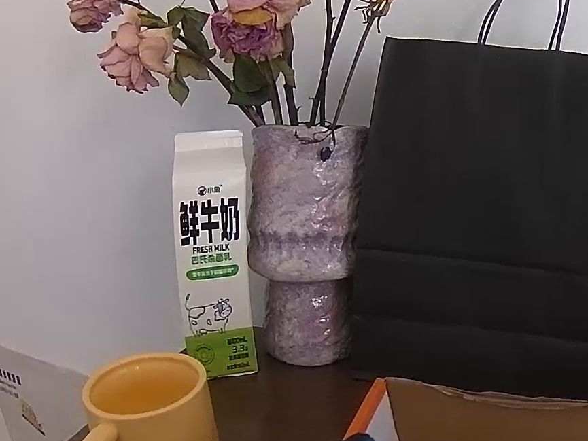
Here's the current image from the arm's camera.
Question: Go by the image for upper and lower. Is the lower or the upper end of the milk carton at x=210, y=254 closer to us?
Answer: upper

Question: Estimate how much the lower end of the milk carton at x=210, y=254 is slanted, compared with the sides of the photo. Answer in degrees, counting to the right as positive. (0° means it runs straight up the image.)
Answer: 4

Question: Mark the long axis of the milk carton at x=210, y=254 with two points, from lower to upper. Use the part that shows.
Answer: x=225, y=377 and x=208, y=131

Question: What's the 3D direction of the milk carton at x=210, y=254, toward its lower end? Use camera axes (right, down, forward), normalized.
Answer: (0.03, 0.99, 0.13)

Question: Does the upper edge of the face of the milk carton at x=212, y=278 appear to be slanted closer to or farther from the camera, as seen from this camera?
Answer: closer

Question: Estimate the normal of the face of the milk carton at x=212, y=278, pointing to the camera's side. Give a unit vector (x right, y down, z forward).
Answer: (0.20, 0.14, -0.97)

